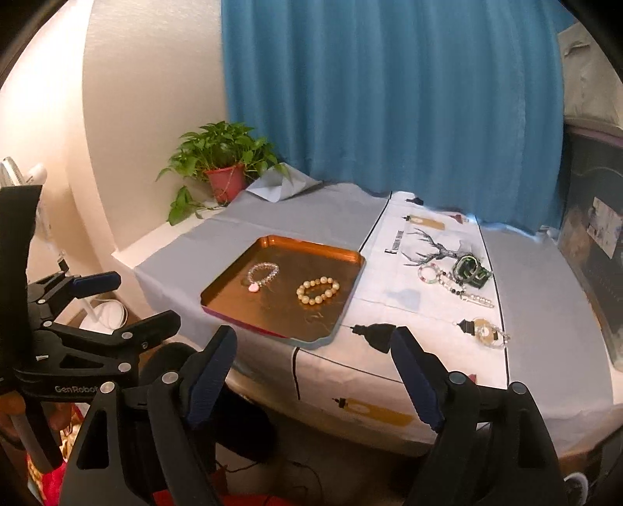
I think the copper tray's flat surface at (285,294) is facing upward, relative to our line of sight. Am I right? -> yes
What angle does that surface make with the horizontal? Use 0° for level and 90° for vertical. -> 0 degrees
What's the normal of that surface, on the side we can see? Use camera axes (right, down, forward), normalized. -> [-0.05, -0.84, -0.54]
